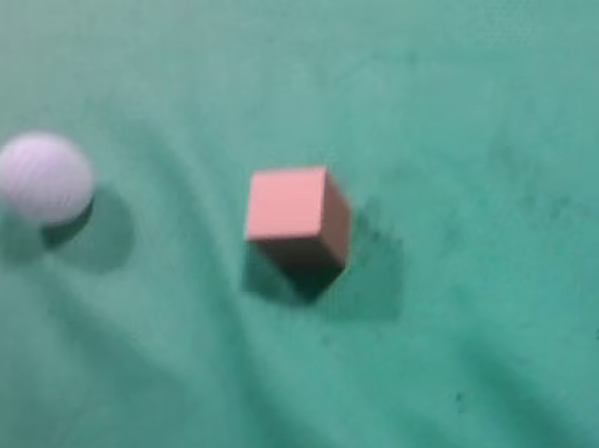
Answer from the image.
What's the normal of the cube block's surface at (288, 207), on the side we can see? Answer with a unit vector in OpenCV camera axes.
(-0.38, -0.47, -0.79)

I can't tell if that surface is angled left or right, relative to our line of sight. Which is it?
left

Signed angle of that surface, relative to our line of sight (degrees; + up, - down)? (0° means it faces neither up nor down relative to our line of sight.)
32

